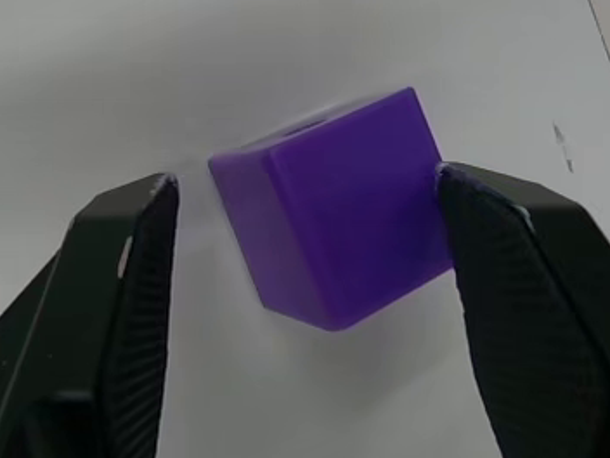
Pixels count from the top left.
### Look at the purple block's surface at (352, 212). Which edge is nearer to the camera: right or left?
The left edge

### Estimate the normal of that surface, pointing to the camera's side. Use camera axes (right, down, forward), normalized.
(0.43, -0.01, -0.90)

